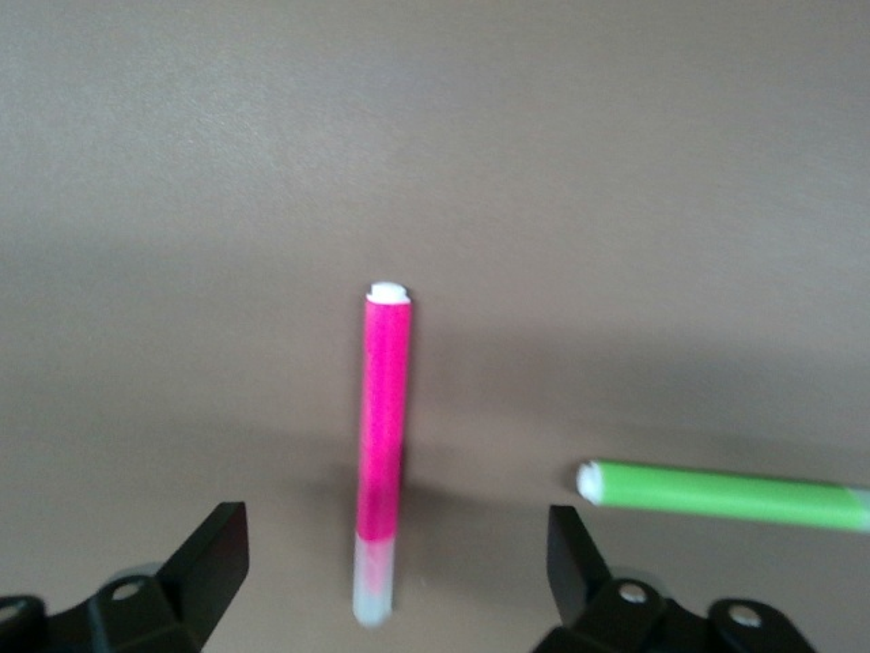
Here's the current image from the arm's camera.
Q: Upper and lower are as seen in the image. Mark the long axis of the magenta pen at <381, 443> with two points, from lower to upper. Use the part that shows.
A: <370, 626> and <390, 282>
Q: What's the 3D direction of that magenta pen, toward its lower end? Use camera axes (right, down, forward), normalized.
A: (-0.08, 0.98, 0.18)
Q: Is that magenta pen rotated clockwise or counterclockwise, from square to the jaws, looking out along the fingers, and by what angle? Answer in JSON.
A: {"direction": "CW", "degrees": 5}
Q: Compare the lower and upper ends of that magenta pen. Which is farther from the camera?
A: the lower end
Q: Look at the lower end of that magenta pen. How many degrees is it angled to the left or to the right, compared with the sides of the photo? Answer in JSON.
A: {"direction": "left", "degrees": 3}
